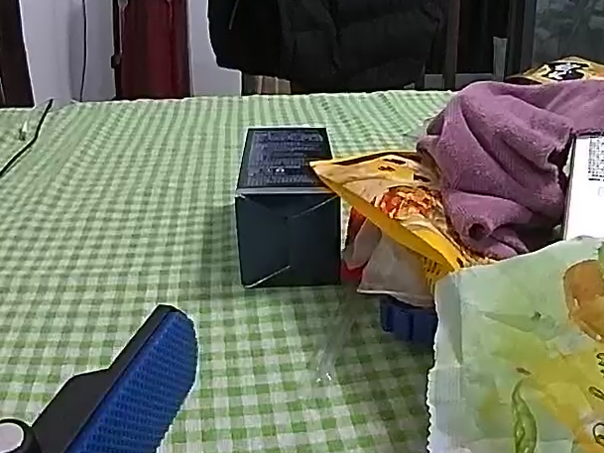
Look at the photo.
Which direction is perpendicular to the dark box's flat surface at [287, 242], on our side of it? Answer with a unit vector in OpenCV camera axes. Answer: (0.00, 0.42, -0.91)
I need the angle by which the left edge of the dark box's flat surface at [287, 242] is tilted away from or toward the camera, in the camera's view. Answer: away by 1°
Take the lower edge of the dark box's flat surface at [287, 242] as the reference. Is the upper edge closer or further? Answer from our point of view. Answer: closer
